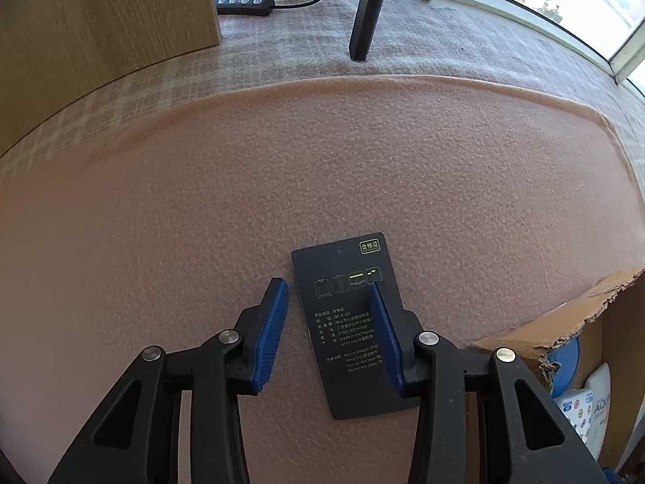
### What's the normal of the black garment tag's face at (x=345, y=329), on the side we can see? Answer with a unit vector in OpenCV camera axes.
x=0.04, y=-0.20, z=-0.98

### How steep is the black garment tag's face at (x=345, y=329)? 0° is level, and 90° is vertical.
1 deg.

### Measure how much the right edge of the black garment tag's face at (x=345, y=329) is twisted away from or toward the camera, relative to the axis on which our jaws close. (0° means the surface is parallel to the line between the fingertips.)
3 deg away from the camera.

